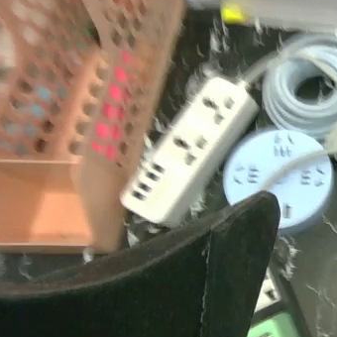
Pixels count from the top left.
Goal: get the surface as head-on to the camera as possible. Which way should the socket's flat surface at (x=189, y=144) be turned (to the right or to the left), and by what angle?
Turn it 28 deg right

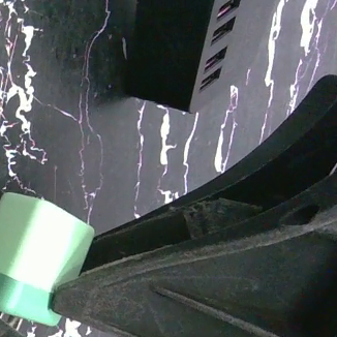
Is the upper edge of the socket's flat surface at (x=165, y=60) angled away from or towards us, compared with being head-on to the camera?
Towards

